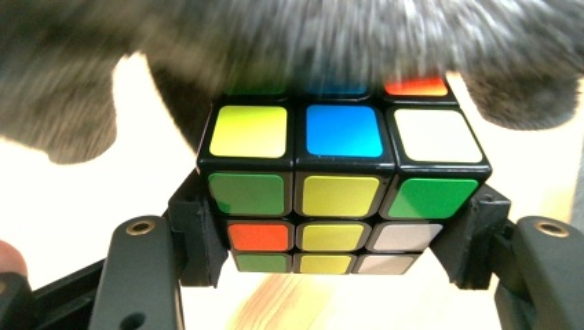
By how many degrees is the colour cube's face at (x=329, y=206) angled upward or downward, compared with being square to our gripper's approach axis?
Down by 29 degrees
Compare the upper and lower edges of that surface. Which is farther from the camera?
Lower
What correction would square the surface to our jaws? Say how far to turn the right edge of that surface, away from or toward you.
Turn it away from me by 1 degree
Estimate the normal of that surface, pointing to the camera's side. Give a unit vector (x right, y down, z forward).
(-0.02, 0.73, -0.69)
